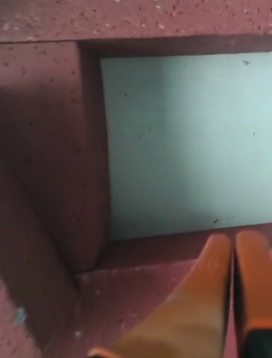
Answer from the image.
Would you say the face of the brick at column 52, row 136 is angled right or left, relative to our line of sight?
left

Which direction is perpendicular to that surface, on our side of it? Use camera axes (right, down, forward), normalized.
(-0.08, 0.10, -0.99)

